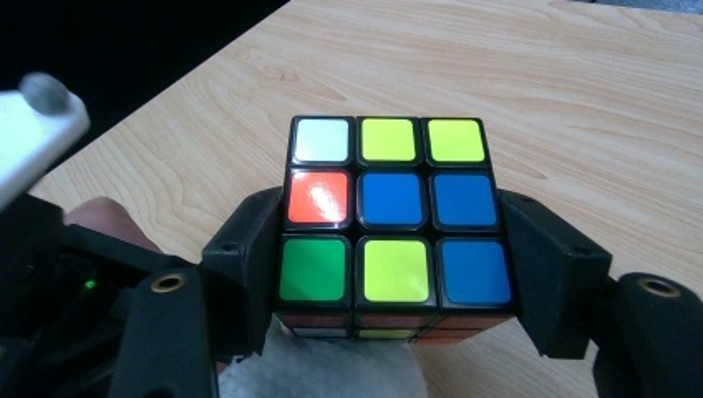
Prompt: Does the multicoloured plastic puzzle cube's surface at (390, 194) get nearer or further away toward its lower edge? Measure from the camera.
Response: Nearer.

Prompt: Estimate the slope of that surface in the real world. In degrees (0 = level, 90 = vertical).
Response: 20°.

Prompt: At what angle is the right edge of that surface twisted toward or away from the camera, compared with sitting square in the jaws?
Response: 1° toward.

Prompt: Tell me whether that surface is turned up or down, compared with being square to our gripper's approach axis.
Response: Up.

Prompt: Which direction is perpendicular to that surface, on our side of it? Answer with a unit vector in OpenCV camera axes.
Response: (-0.01, -0.42, -0.91)

